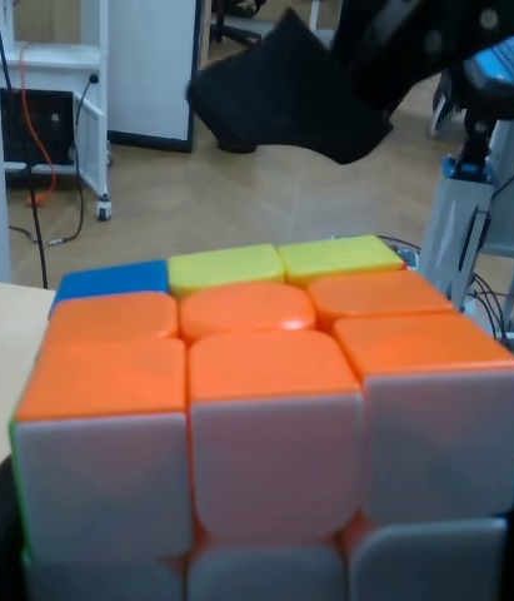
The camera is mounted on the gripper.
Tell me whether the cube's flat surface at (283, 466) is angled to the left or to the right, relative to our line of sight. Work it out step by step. Normal (right, down, forward): x=0.09, y=0.29, z=-0.95
Result: Right
